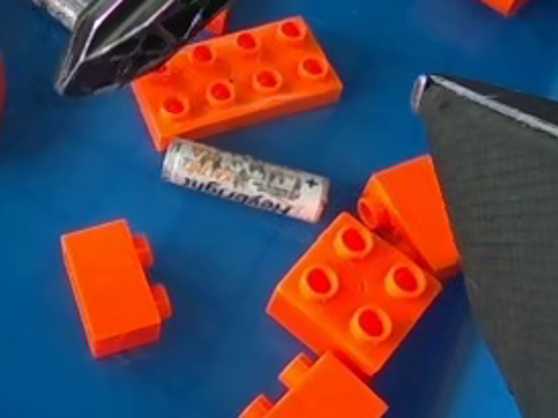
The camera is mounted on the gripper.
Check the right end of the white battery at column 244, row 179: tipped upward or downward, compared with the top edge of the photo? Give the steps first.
Ends: right column 327, row 202; left column 165, row 157
Result: down
